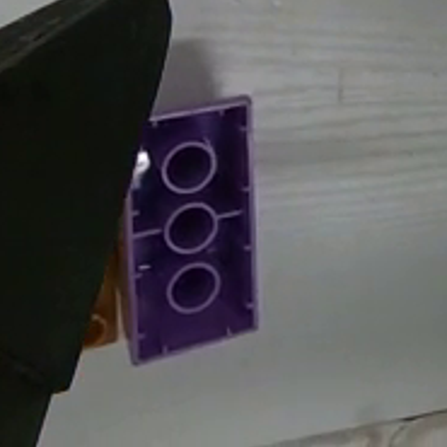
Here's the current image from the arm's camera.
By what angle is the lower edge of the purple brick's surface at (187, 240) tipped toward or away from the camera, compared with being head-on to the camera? 25 degrees away
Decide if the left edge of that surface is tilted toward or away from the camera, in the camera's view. Toward
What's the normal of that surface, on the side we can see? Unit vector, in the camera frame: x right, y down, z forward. x=0.30, y=0.39, z=-0.87
